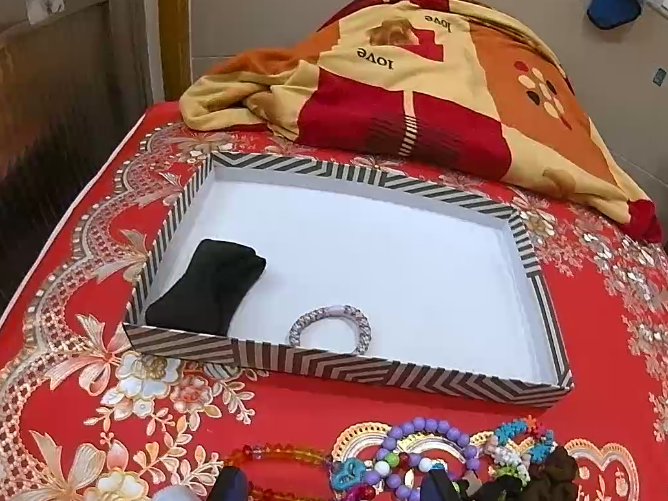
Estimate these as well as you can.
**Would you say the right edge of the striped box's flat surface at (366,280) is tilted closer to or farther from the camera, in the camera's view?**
Farther.

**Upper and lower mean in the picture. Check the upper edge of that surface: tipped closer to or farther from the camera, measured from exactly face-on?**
Farther.

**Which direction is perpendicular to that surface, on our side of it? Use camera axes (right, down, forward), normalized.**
(0.15, -0.72, -0.68)

